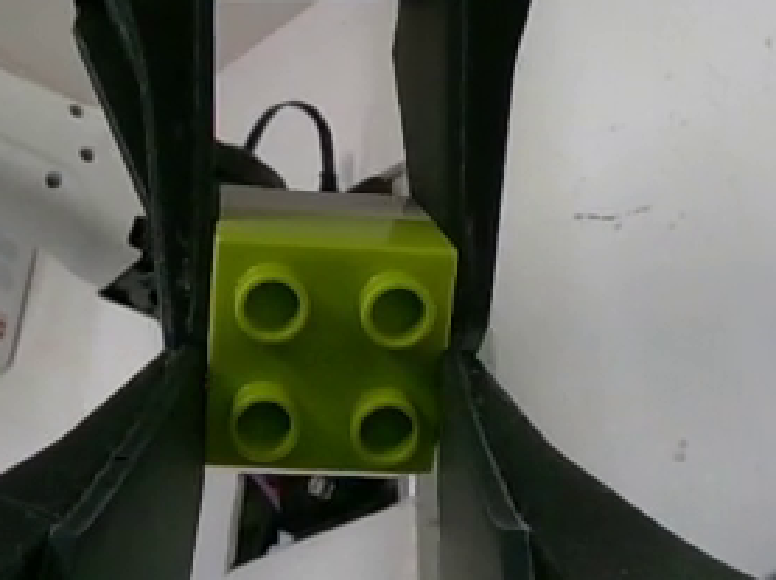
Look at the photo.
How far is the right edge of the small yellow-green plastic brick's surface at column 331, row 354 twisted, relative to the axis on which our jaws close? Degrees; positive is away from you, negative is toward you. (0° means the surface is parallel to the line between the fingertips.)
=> 5
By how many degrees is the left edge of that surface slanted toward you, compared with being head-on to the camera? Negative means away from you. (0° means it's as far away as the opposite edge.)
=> 3
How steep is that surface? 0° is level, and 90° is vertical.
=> 62 deg
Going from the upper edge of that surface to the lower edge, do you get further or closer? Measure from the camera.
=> further
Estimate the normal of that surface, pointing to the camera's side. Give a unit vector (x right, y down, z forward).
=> x=0.09, y=0.19, z=-0.98
